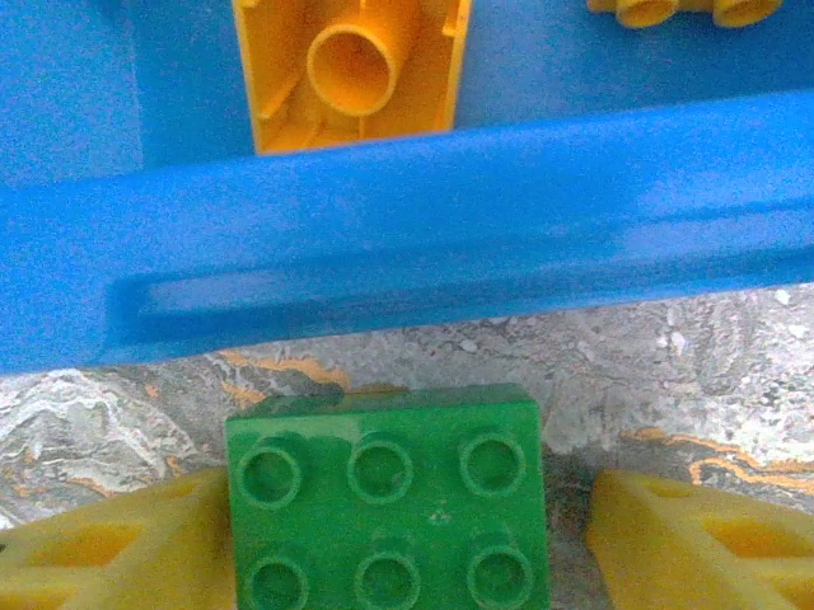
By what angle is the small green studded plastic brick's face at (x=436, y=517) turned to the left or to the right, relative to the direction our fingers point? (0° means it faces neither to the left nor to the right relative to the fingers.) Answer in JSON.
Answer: {"direction": "left", "degrees": 1}
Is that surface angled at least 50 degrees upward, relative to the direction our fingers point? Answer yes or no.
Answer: No
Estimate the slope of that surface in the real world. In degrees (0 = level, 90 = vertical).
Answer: 4 degrees
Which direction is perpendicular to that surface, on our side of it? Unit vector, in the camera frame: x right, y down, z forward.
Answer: [-0.05, -0.05, -1.00]
